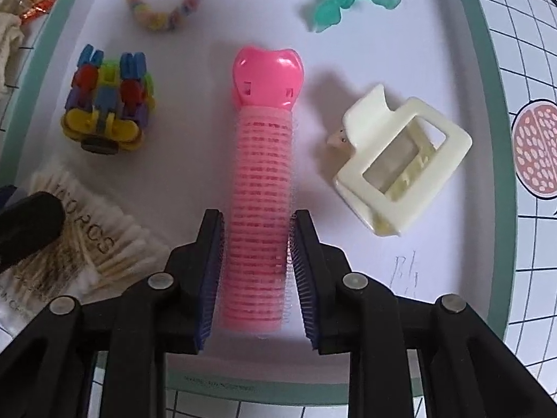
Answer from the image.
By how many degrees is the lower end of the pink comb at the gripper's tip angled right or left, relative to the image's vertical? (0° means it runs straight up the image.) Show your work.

Ends: lower (249, 332); upper (270, 47)
Result: 4° left.

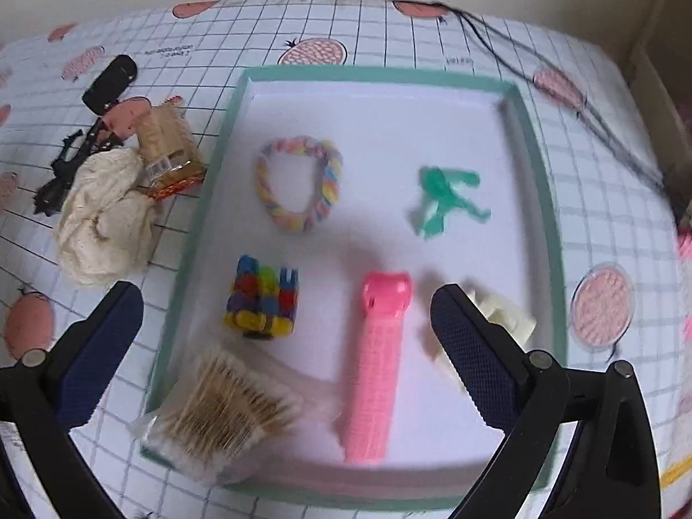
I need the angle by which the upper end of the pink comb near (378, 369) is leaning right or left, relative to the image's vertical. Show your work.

Ends: upper (389, 272); lower (360, 464)
Result: 8° right.

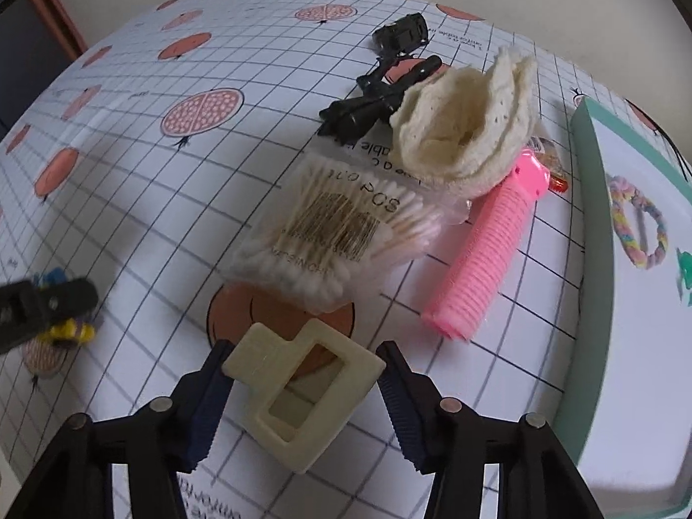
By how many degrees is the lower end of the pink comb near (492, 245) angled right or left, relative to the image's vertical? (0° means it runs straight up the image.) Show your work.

Ends: lower (440, 333); upper (532, 151)
Result: 27° left.

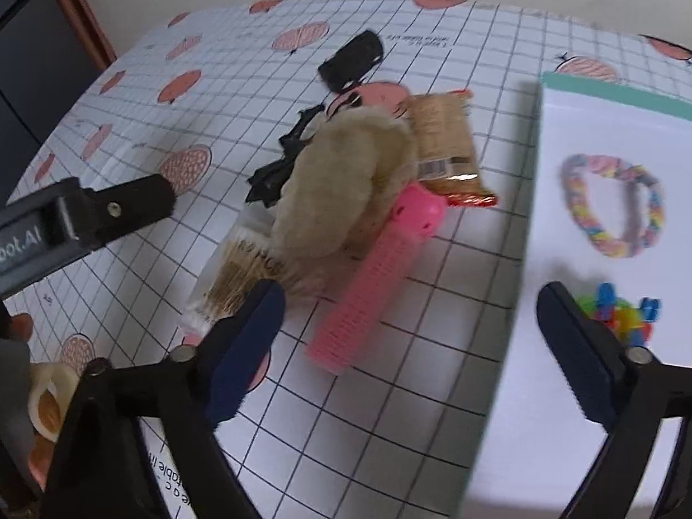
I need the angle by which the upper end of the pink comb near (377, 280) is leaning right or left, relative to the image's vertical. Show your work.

Ends: upper (432, 191); lower (322, 368)
Result: 32° right.

